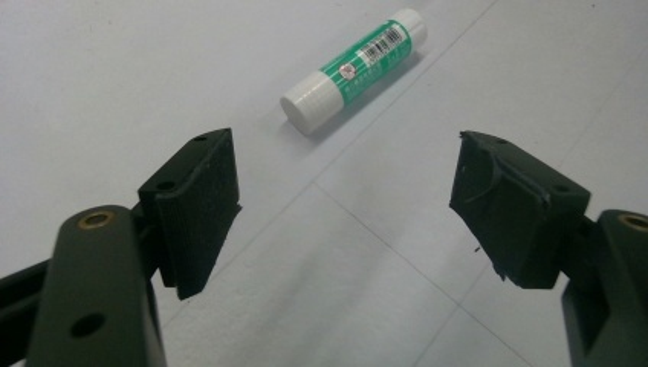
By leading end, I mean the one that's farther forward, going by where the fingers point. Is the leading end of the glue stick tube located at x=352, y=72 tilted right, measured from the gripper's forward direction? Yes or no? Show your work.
Ends: right x=421, y=18; left x=290, y=120
Axis, left to right (right, down, forward): [0.74, -0.64, 0.22]
Fingers: [0.00, -0.30, 0.95]
Result: yes

